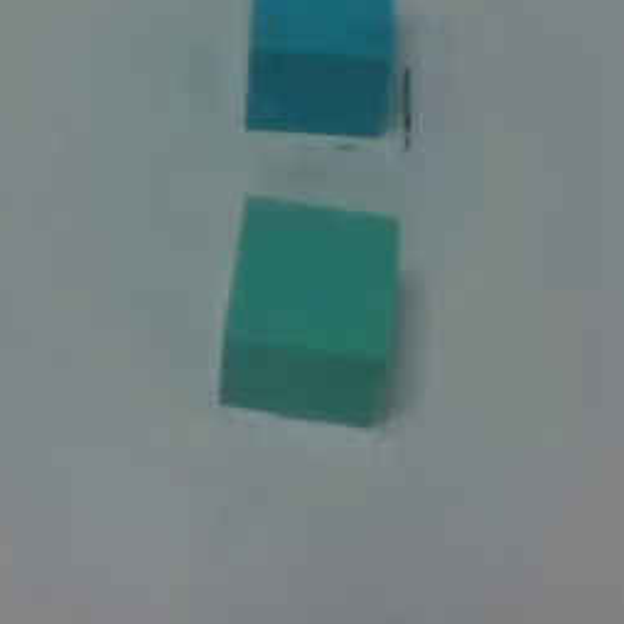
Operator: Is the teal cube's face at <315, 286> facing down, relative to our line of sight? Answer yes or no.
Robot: no
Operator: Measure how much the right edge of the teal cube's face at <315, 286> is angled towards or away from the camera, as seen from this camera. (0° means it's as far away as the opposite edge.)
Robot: away by 5°
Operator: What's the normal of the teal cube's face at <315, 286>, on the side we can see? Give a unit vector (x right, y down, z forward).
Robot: x=0.08, y=-0.45, z=-0.89
